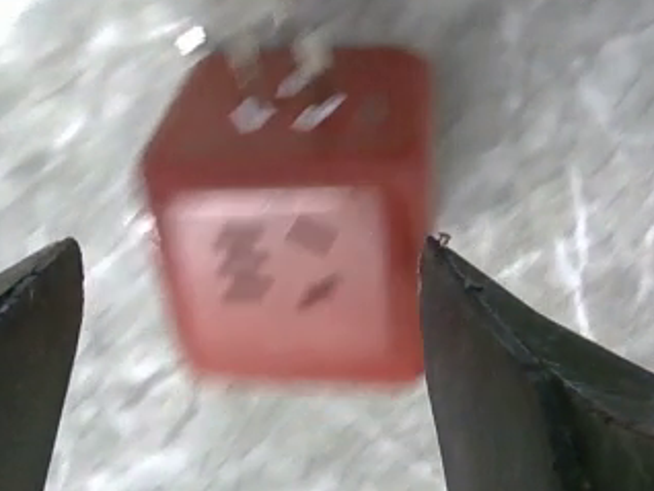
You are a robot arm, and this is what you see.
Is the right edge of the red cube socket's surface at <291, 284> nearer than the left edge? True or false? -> True.
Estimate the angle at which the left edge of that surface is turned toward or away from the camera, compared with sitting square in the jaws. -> 9° away.
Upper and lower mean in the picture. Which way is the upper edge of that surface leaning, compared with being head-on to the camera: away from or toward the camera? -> Toward.
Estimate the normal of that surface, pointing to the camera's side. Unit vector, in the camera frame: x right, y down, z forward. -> (-0.12, 0.59, -0.80)
